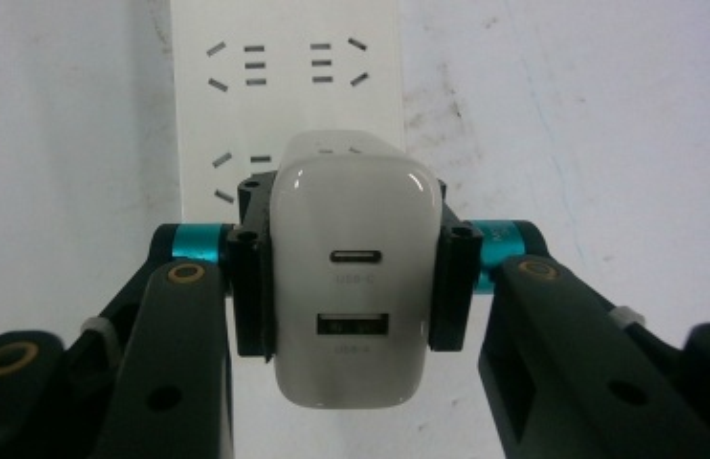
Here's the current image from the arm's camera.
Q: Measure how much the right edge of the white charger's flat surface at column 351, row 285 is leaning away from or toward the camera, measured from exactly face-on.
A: away by 5 degrees
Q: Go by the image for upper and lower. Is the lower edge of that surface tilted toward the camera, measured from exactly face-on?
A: no
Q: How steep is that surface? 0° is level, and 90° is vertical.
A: 17 degrees
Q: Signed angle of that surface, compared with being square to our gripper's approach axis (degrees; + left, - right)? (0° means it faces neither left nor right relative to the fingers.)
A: 1
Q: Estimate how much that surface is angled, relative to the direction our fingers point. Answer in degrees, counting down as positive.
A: -2
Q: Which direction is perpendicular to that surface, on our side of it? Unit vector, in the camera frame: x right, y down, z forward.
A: [0.10, 0.28, -0.96]
